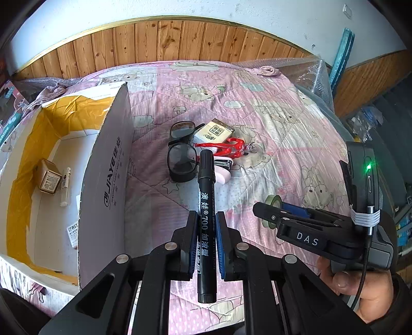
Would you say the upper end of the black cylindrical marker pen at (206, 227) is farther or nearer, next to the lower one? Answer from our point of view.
farther
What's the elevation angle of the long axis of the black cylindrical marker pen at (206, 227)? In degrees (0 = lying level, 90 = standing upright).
0°
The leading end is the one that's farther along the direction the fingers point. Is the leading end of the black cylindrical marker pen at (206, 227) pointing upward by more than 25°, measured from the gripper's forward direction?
yes
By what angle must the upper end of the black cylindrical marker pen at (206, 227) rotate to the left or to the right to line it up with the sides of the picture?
0°
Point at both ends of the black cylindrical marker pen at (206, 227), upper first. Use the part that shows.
(206, 149) and (207, 303)
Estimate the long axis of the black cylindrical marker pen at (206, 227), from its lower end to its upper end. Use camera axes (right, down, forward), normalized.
(0.00, -0.82, 0.57)
